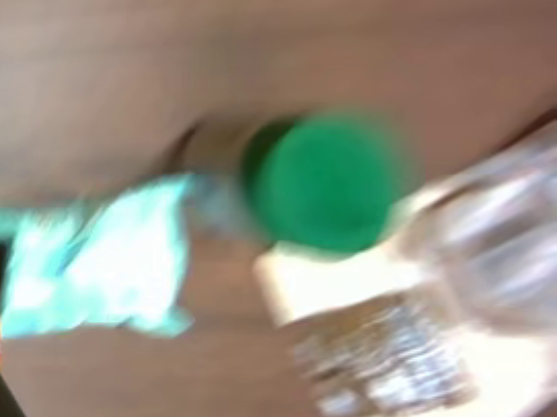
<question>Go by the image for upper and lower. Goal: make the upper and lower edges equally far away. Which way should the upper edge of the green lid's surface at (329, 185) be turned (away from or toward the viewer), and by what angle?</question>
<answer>Turn it away from the viewer by 5°</answer>
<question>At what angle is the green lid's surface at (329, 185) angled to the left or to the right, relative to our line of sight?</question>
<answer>To the right by 37°</answer>
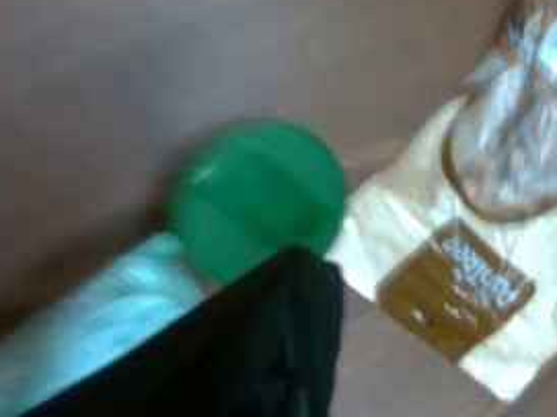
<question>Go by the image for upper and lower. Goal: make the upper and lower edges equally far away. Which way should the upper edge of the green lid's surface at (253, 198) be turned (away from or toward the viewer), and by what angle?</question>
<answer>Turn it away from the viewer by 5°</answer>
